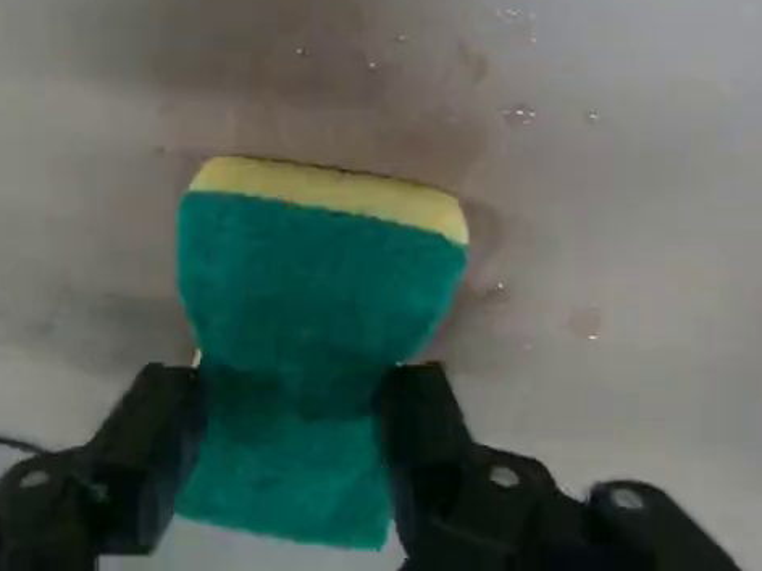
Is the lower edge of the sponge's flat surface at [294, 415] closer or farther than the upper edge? farther
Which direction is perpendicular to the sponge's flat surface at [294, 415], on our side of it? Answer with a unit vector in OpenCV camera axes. x=0.03, y=0.53, z=-0.85
